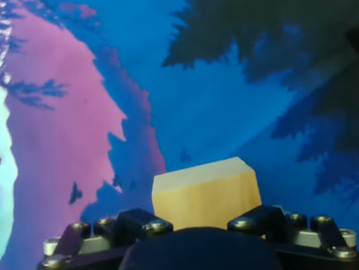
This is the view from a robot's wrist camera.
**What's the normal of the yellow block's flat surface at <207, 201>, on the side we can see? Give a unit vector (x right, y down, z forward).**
x=0.07, y=0.05, z=-1.00

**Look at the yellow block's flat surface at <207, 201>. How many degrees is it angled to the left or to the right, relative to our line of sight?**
Right by 8 degrees.

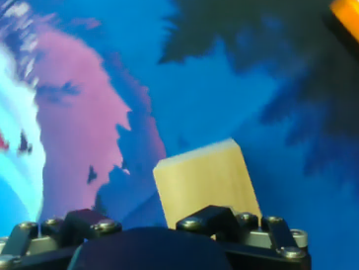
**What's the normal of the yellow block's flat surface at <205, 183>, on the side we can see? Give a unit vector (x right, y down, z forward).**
x=-0.06, y=0.03, z=-1.00

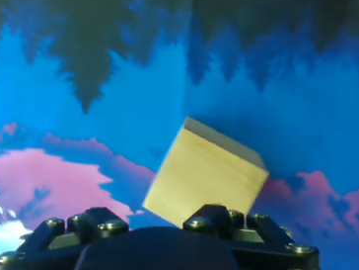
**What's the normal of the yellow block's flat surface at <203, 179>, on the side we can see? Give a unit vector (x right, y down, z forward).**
x=-0.09, y=0.16, z=-0.98

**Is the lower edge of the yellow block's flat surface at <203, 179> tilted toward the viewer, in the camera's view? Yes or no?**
No.

